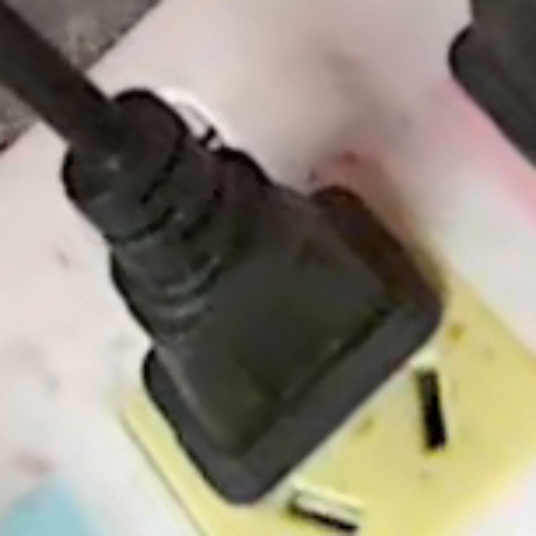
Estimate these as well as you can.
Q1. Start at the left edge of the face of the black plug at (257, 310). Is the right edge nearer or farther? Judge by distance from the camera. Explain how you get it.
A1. Normal (right, down, forward): (0.21, 0.16, -0.97)
Result: farther

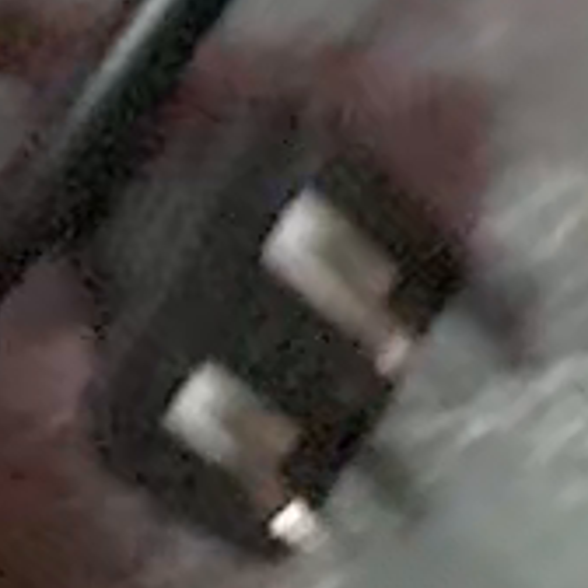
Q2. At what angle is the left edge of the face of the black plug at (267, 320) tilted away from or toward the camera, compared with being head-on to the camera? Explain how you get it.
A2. Normal (right, down, forward): (0.06, 0.19, -0.98)
Result: toward by 3°

